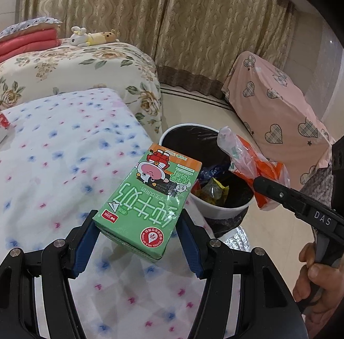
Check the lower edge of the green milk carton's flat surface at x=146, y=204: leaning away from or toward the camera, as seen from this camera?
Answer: toward the camera
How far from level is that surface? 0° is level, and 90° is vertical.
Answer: 5 degrees
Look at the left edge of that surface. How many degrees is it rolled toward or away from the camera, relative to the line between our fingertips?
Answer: toward the camera by 1 degree
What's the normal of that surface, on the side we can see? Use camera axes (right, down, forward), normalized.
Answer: (0.20, -0.65, -0.74)
